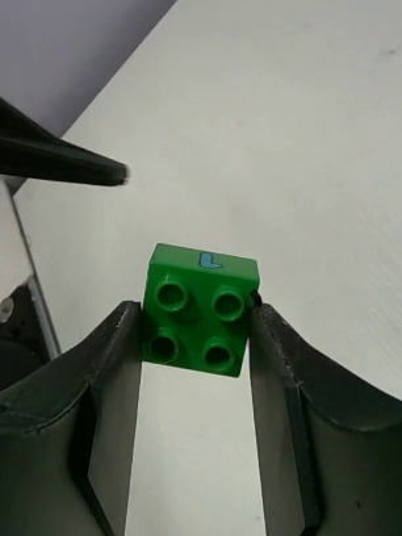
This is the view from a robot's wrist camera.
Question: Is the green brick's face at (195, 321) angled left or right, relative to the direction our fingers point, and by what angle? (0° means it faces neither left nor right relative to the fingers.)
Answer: Left by 1°.

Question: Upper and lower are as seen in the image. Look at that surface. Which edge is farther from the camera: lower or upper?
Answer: Lower.

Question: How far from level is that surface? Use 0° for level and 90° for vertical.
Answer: 45°.

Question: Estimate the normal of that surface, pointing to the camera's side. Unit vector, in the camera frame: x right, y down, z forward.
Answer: [-0.02, 0.18, -0.98]

